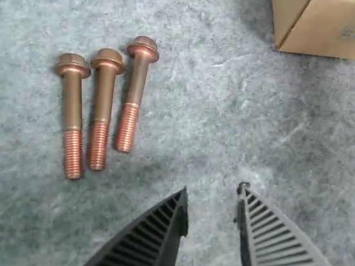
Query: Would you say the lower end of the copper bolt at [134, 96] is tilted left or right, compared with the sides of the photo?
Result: left
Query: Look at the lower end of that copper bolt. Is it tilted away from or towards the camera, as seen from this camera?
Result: towards
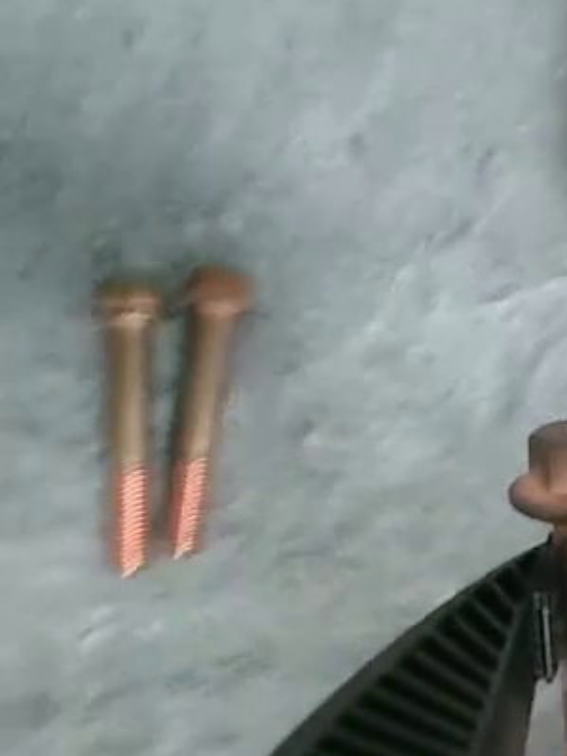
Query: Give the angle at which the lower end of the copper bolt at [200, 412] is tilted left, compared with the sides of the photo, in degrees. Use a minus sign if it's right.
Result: 8
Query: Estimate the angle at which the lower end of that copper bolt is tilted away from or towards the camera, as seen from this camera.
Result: 4° away
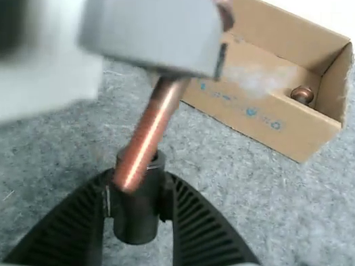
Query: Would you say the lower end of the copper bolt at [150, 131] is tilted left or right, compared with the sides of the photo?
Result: left
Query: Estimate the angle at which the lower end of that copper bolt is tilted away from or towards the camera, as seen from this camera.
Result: 2° towards
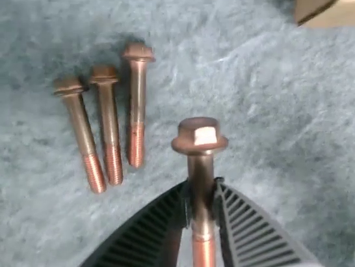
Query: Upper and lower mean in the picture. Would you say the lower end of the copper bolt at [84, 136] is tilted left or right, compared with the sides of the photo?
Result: right
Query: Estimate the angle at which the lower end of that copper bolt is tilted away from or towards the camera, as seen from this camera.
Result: 11° away
